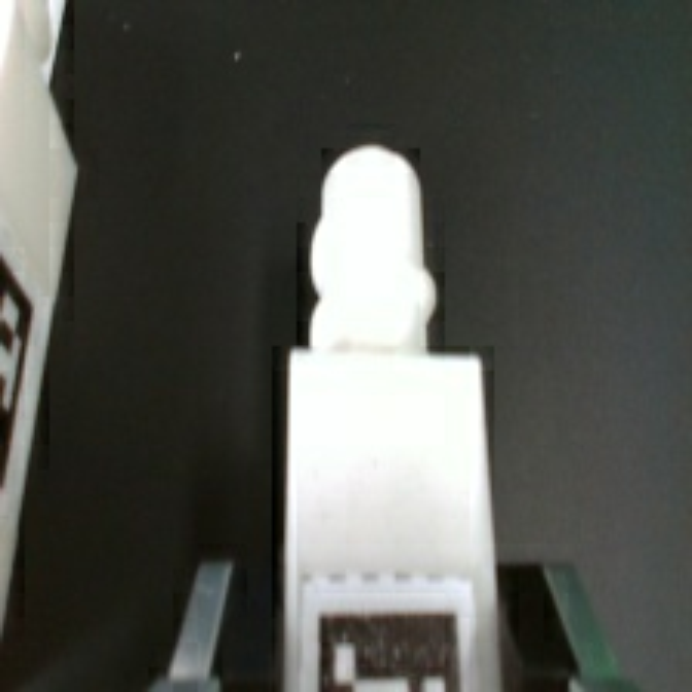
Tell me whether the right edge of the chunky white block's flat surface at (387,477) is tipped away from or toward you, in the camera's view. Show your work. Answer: Normal (right, down, forward): (0.07, -0.29, -0.95)
Result: Away.
